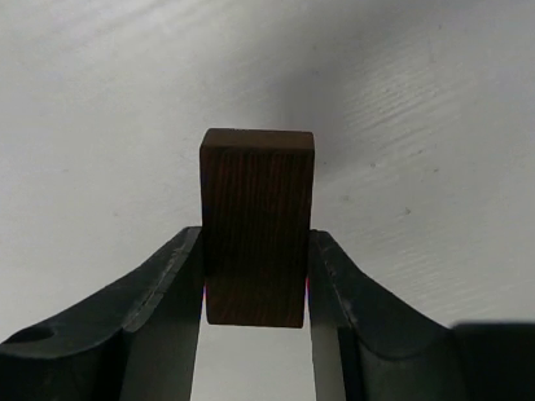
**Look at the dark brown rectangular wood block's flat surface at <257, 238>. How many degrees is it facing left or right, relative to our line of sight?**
6 deg left.

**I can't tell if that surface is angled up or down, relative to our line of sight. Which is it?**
Down.

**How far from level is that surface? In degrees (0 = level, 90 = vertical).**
1 deg.

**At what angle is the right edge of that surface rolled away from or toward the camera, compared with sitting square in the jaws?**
3 deg toward the camera.

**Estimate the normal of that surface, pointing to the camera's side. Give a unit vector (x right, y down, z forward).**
[-0.07, 0.44, -0.89]

